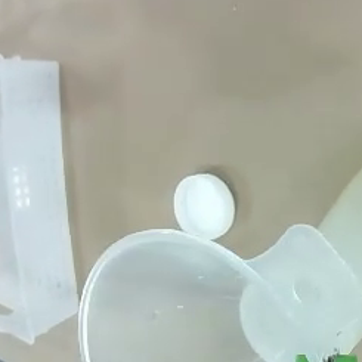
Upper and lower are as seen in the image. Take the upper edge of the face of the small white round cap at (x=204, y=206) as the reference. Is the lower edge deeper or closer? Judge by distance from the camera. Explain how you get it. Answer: Normal (right, down, forward): x=-0.60, y=0.23, z=-0.77
Result: deeper
